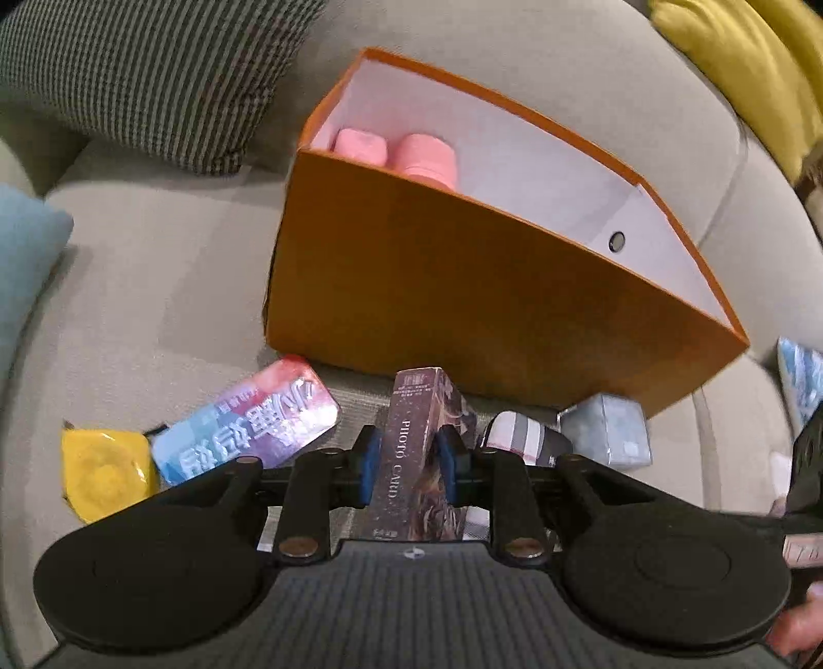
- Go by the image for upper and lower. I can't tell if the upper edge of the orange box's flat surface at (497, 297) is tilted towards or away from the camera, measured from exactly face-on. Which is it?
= Towards
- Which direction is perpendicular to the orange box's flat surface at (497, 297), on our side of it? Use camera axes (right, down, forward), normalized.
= x=-0.02, y=0.82, z=-0.58
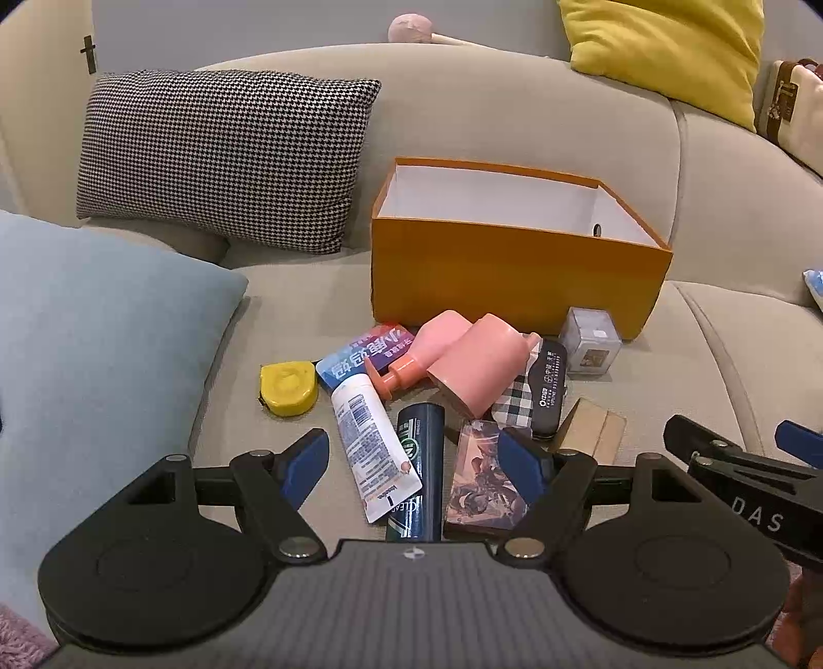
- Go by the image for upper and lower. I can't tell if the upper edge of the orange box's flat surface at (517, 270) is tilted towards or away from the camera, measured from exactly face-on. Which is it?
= Towards
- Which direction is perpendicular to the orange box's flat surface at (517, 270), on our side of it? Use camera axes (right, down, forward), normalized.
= x=-0.06, y=0.66, z=-0.74
